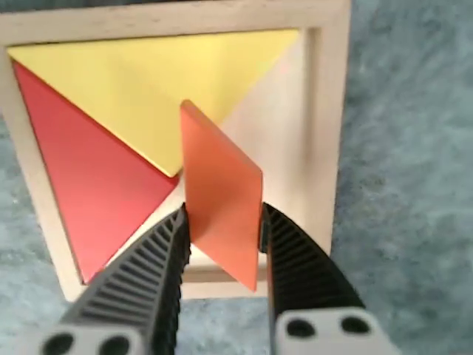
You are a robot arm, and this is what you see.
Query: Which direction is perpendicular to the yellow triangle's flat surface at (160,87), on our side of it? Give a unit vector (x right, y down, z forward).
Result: (-0.01, 0.41, -0.91)
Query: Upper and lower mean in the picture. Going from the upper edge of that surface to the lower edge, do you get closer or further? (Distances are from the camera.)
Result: Further.
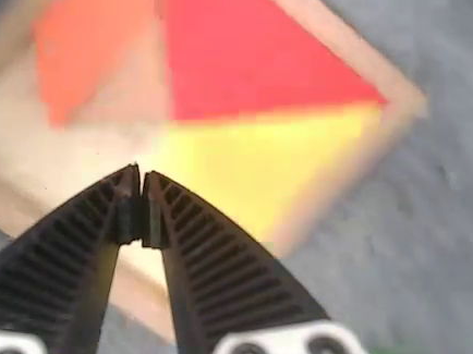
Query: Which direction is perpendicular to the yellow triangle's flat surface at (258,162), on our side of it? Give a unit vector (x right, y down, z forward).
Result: (0.10, 0.33, -0.94)
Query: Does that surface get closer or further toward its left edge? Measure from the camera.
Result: Closer.
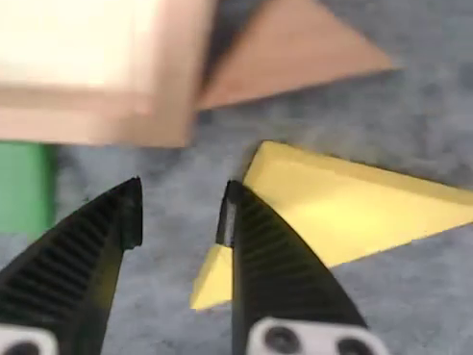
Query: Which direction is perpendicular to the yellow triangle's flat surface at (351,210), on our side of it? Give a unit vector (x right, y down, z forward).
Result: (0.07, 0.70, -0.71)
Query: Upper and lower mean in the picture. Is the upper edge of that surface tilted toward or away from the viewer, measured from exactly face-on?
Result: Toward.
